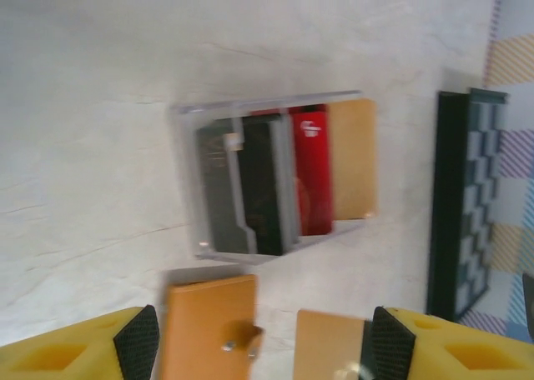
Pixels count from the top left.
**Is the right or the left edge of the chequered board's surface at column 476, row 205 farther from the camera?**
The right edge

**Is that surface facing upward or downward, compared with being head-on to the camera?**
Downward

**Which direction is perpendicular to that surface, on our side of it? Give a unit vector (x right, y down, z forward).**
x=0.67, y=0.09, z=-0.74

